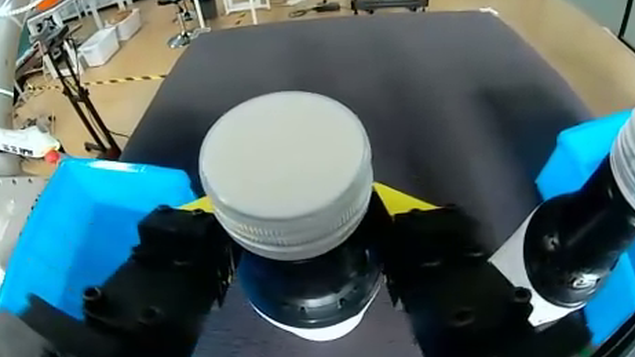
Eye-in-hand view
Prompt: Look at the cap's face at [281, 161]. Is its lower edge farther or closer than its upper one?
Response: closer

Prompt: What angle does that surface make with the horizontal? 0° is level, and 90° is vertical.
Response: 13 deg

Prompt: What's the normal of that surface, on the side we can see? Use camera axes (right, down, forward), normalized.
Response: x=-0.04, y=-0.39, z=-0.92

